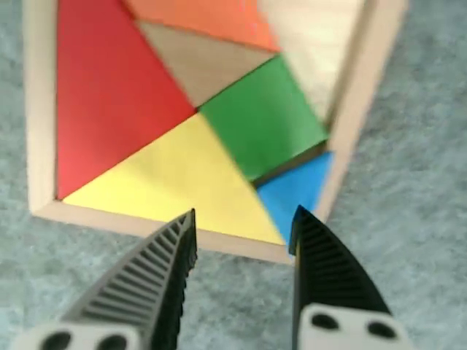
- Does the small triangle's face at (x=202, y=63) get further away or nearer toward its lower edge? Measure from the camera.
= further away
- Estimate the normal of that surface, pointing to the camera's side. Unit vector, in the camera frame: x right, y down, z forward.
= x=0.06, y=0.47, z=-0.88
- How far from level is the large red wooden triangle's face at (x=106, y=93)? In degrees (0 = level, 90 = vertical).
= 1 degree
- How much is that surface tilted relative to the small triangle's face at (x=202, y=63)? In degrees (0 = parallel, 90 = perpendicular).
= 5 degrees
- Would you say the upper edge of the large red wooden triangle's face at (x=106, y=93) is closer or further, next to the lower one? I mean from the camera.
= closer
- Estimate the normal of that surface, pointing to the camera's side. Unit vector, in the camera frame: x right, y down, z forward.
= x=0.04, y=0.53, z=-0.84
